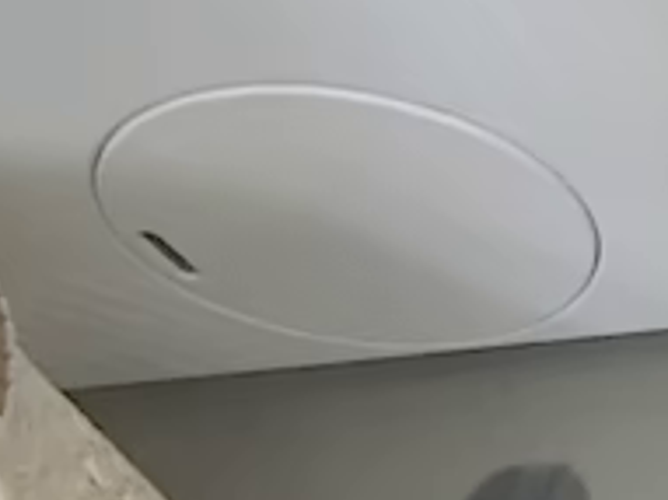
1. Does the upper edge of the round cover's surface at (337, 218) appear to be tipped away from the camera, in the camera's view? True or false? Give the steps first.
Normal (right, down, forward): (-0.16, 0.86, -0.49)
Result: False.
